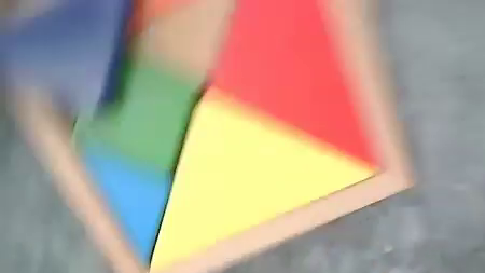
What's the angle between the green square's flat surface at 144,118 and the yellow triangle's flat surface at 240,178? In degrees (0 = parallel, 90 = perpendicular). 4°
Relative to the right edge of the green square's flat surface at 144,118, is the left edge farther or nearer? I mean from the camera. Farther
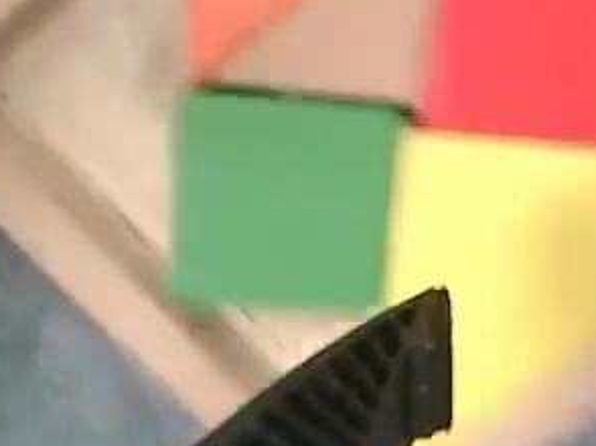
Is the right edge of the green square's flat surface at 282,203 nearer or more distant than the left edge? Nearer
